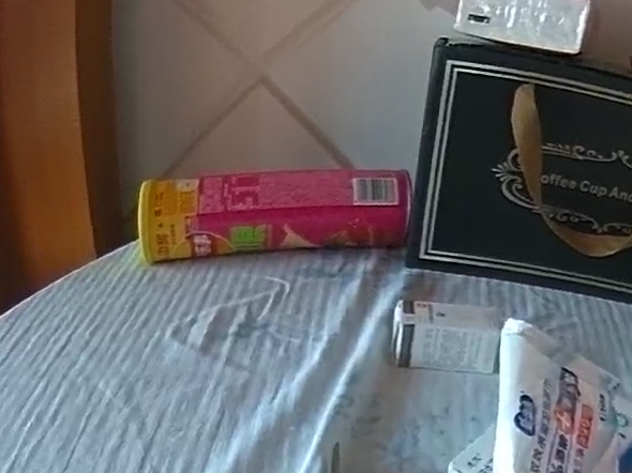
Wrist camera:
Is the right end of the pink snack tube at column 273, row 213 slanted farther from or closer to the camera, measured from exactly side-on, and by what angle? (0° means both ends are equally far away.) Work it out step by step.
Ends: right column 410, row 213; left column 136, row 223
Axis, left to right (right, down, forward): [1.00, 0.01, 0.10]
Result: farther by 2°
